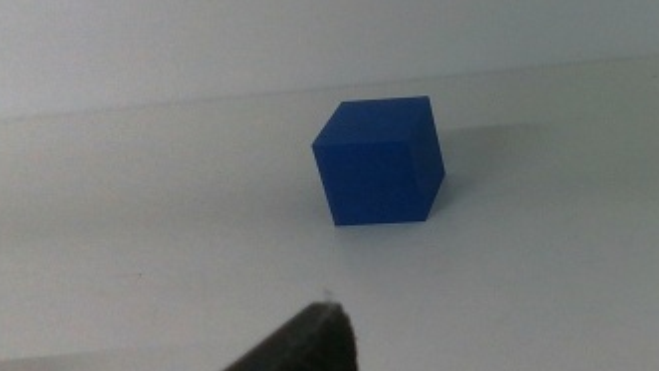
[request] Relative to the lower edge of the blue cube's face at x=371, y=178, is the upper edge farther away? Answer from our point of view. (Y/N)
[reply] N
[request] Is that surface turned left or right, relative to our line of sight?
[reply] Left.
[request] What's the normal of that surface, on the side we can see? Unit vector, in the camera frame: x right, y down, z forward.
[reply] [-0.22, 0.58, -0.78]
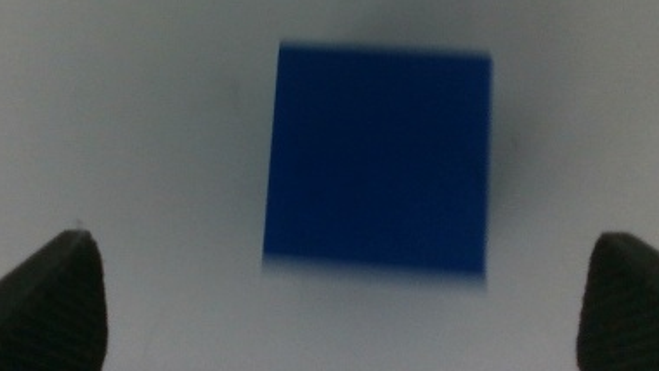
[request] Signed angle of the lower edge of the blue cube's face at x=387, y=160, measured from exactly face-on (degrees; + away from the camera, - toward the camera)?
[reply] -6
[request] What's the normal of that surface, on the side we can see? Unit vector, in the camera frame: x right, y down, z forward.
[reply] [-0.09, -0.07, -0.99]
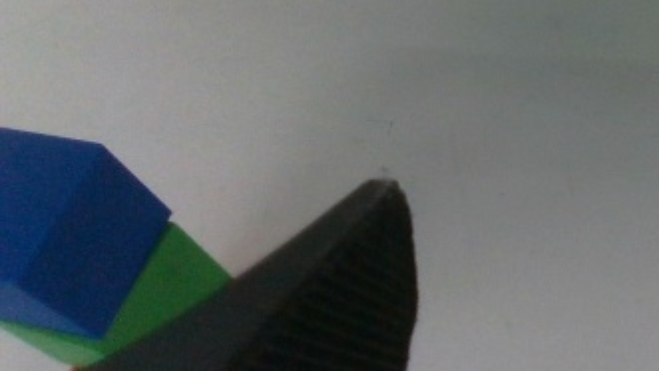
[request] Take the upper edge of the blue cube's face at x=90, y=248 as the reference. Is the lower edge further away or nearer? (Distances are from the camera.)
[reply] Further away.
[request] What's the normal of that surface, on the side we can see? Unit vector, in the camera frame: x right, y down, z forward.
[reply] [0.83, 0.11, -0.54]
